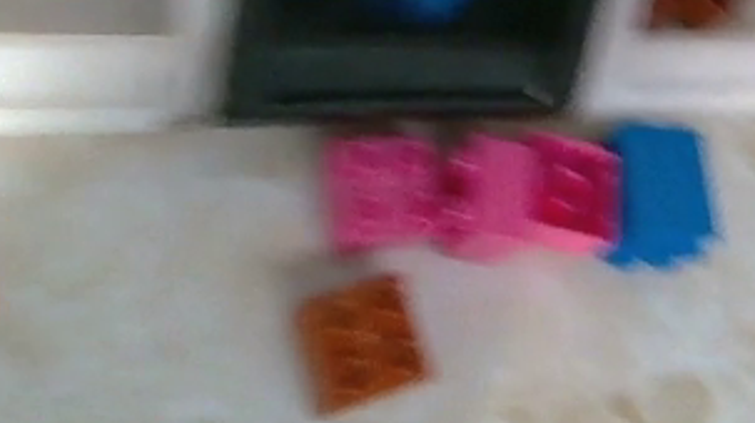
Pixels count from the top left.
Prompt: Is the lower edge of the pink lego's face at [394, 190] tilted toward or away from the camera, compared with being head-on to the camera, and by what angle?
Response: Toward the camera by 15 deg

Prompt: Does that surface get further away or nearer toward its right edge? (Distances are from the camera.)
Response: Further away

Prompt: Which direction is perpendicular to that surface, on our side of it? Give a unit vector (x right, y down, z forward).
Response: x=0.23, y=-0.23, z=-0.95

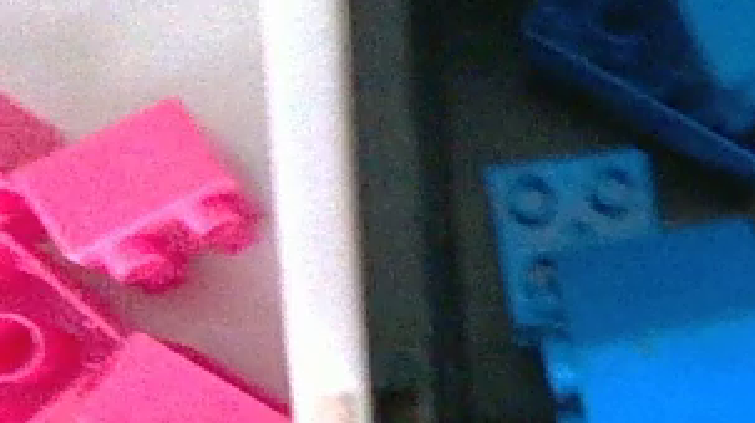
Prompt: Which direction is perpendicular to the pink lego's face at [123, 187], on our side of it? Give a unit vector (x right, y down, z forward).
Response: x=-0.11, y=-0.23, z=-0.97

